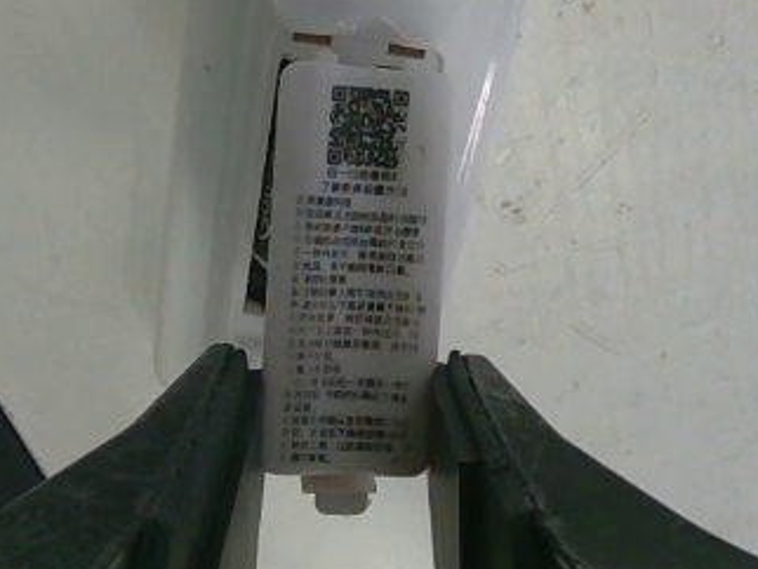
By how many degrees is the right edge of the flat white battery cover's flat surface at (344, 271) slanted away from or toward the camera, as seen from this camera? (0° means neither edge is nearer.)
Away by 7 deg.
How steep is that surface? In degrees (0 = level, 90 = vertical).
30 deg.
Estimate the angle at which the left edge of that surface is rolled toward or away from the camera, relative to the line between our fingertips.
Toward by 8 deg.
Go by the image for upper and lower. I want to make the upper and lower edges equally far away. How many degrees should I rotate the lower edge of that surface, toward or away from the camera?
Turn it toward the camera by 5 deg.
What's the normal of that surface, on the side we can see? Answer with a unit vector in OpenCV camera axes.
x=0.16, y=0.10, z=-0.98
